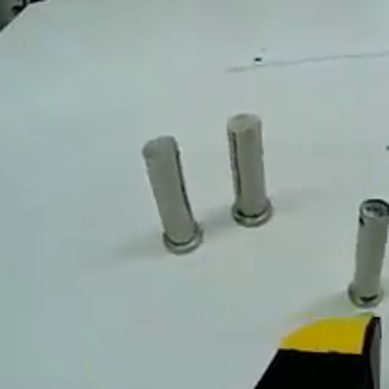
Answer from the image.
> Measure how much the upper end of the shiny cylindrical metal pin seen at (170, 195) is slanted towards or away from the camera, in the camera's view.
39 degrees towards the camera
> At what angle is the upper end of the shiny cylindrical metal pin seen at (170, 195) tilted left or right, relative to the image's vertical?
16 degrees left
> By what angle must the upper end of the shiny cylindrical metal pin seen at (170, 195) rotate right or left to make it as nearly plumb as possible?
turn it 1 degree right
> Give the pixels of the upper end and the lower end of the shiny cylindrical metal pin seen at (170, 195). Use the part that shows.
(156, 137) and (188, 251)
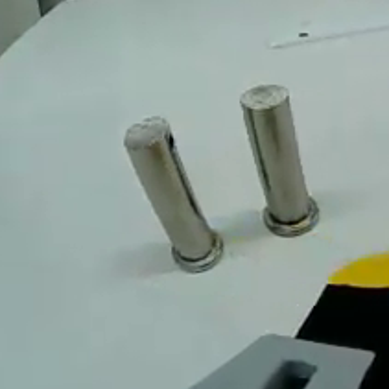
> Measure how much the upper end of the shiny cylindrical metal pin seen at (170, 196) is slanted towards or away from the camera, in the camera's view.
38 degrees towards the camera
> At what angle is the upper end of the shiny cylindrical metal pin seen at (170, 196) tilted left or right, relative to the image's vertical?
25 degrees left
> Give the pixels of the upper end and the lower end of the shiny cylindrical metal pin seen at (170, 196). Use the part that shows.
(140, 121) and (208, 267)
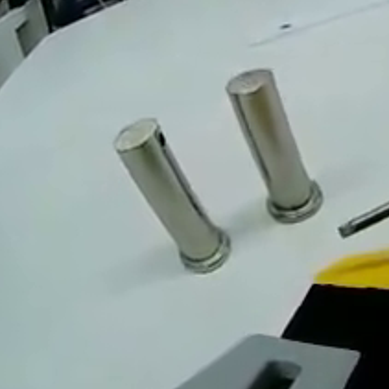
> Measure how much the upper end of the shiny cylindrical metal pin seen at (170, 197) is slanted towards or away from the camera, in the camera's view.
35 degrees towards the camera
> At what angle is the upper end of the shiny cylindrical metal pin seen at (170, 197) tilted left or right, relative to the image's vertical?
31 degrees left
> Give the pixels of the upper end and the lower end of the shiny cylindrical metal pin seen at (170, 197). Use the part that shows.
(131, 123) and (217, 267)
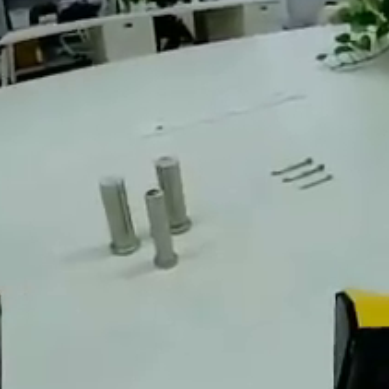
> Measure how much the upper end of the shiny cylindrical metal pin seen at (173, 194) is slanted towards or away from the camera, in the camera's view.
29 degrees towards the camera
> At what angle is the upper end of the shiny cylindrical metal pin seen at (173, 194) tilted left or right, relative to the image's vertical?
13 degrees left
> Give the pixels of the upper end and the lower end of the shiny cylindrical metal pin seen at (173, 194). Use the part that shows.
(164, 156) and (182, 233)
